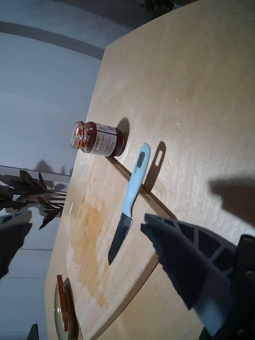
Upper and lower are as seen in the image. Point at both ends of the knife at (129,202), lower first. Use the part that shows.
(109,265) and (146,143)
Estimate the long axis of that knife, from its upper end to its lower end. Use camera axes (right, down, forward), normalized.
[-0.25, 0.94, 0.24]
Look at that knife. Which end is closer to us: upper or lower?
upper
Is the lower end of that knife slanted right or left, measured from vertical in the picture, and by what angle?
17 deg left
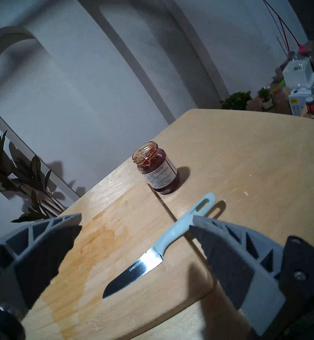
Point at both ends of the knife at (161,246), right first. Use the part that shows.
(212,193) and (103,299)
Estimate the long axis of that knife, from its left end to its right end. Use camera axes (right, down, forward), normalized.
[0.70, -0.70, 0.12]
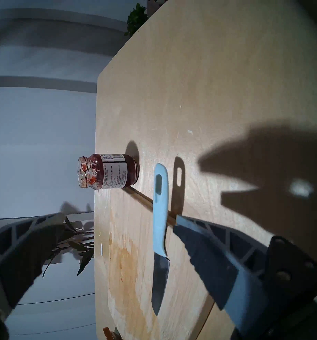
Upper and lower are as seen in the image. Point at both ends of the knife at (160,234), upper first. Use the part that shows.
(159,163) and (157,315)
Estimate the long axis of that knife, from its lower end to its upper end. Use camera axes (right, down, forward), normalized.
[-0.02, -0.99, -0.13]
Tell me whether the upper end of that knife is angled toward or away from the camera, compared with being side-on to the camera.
toward
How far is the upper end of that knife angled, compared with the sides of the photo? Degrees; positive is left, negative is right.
-1
